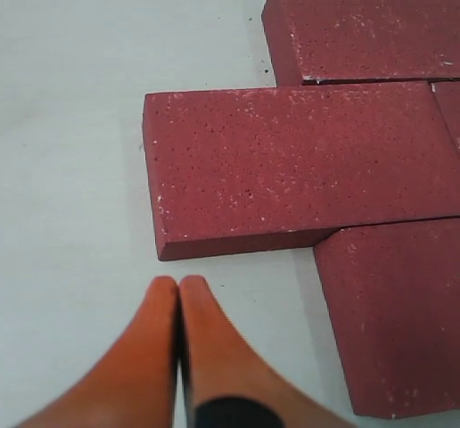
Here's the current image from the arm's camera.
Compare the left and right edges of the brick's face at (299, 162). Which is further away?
the right edge
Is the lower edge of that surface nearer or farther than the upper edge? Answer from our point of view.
nearer
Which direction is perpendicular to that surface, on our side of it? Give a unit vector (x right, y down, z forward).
x=0.24, y=-0.36, z=-0.90
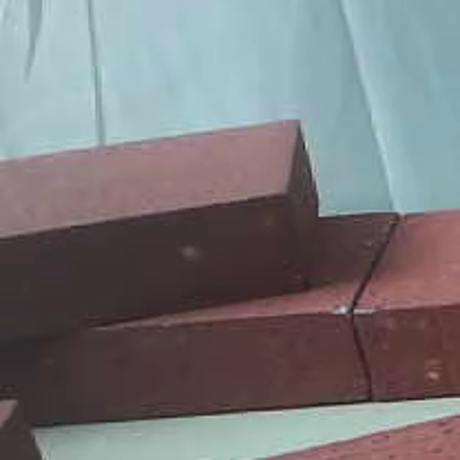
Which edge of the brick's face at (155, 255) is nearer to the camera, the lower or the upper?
the upper edge
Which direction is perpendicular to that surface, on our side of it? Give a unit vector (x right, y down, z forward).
x=-0.07, y=0.38, z=-0.92
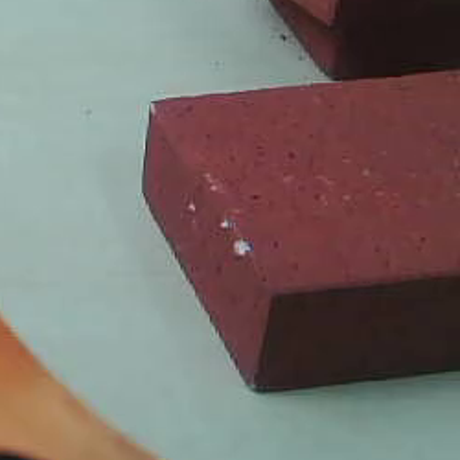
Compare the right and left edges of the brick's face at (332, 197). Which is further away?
the right edge
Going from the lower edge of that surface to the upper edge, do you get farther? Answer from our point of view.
yes
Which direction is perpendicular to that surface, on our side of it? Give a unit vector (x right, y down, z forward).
x=0.15, y=-0.77, z=-0.62
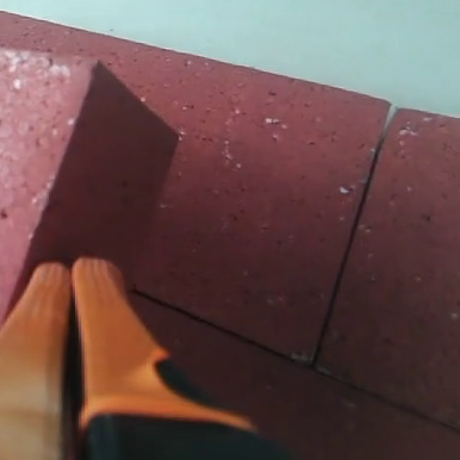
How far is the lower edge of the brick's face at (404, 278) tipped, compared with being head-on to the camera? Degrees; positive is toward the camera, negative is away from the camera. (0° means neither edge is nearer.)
2
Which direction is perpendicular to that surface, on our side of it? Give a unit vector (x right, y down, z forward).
x=-0.12, y=-0.09, z=-0.99
